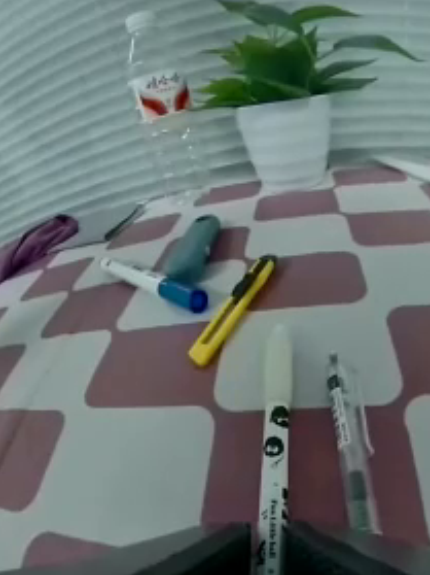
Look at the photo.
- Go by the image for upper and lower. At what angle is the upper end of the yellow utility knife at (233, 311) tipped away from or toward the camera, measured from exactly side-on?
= away from the camera by 34 deg
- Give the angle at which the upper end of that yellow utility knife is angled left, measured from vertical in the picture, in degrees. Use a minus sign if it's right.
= -35
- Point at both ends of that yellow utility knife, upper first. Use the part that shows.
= (272, 256) and (195, 365)
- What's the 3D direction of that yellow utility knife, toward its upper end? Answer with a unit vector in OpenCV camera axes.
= [0.52, -0.65, 0.55]
